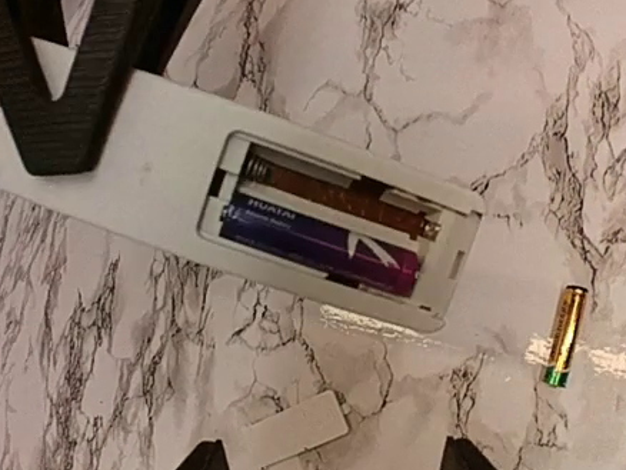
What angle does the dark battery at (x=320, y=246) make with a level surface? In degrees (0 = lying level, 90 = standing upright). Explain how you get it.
Ends: right (x=416, y=280); left (x=223, y=211)
Axis, left to right (right, down, forward): (0.93, 0.33, 0.15)
Up: (-0.50, -0.28, -0.82)
Result: 43 degrees
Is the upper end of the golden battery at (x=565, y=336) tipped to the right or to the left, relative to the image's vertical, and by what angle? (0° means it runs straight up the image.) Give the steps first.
Ends: upper (x=576, y=286); lower (x=552, y=386)
Result: 13 degrees to the right
